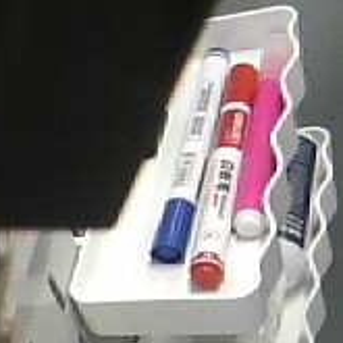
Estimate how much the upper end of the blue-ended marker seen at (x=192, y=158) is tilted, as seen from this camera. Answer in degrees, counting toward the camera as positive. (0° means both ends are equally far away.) -46
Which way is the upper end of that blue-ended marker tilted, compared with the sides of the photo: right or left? Right
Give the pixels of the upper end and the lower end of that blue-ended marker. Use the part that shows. (x=220, y=48) and (x=165, y=263)
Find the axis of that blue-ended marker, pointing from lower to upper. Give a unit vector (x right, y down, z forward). (0.16, -0.69, 0.71)
